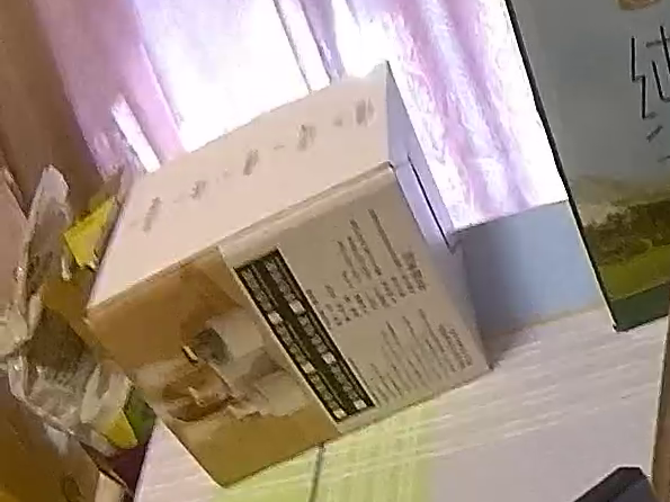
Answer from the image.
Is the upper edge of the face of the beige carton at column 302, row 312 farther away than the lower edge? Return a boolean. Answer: false
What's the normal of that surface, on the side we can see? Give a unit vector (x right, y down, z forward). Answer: [0.00, 0.54, -0.84]
